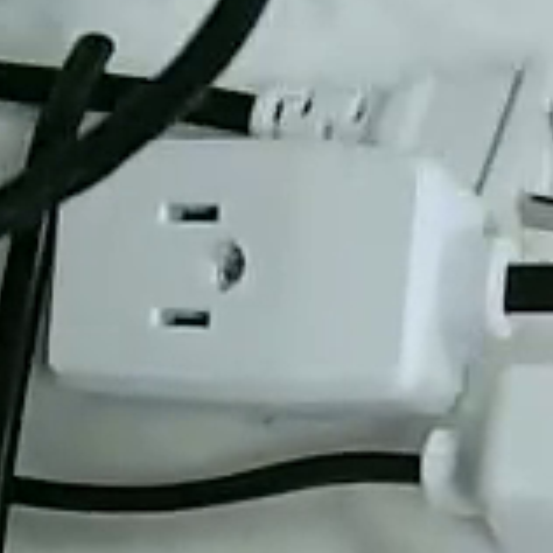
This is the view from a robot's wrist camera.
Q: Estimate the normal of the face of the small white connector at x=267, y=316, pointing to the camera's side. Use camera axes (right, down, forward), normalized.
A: (-0.23, -0.35, -0.91)
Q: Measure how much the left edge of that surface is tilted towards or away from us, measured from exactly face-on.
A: 14° away
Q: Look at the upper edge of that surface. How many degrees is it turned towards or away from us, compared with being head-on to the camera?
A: 20° away
